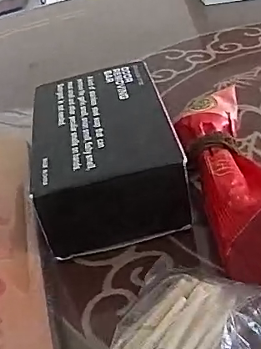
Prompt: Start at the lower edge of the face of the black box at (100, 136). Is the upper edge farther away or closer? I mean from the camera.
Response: Farther away.

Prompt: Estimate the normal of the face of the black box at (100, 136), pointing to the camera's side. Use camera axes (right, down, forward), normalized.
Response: x=-0.17, y=-0.81, z=-0.57

